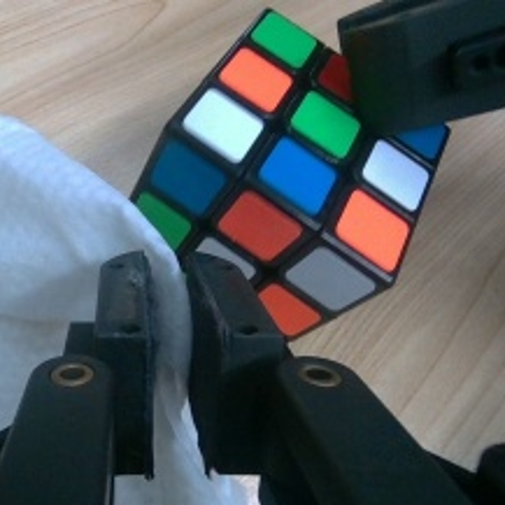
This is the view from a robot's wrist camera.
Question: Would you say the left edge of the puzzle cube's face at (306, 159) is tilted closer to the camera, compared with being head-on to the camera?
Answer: yes

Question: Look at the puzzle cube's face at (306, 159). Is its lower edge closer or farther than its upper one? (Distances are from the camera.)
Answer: closer

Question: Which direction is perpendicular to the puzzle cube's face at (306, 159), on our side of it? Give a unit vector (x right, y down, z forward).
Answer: (0.45, -0.38, -0.81)

